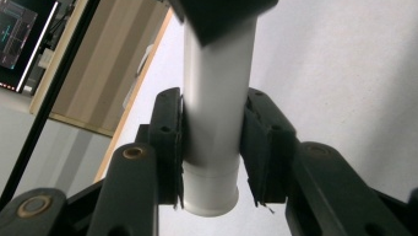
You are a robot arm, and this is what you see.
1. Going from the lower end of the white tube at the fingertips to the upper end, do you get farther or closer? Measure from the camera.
Closer.
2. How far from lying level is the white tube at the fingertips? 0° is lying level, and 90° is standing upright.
27 degrees.
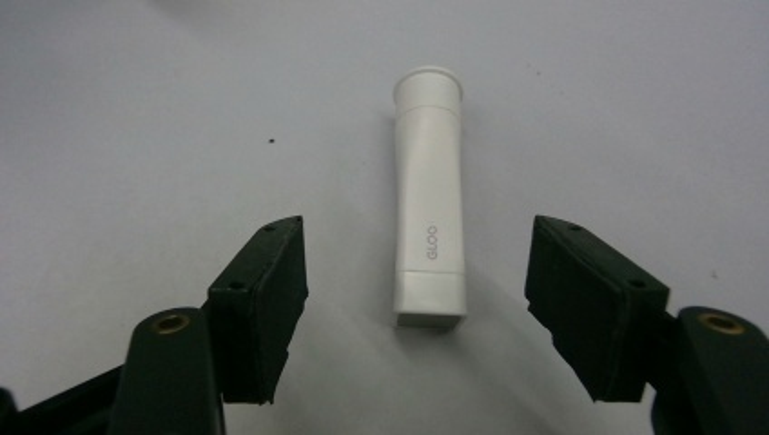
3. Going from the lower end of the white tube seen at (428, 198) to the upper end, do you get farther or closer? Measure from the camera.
Farther.
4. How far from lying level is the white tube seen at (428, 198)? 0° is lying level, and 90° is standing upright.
2 degrees.
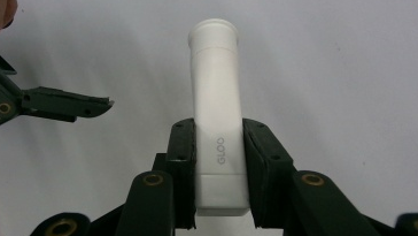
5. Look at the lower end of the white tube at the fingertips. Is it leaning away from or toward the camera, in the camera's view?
Toward.
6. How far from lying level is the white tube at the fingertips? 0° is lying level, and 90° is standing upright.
7 degrees.
